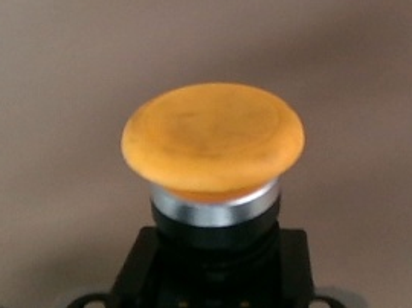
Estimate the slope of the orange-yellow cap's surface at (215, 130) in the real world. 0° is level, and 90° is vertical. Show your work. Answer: Normal (right, down, forward): (-0.04, -0.72, -0.70)
Up: (-0.22, 0.46, -0.86)
Result: 74 deg
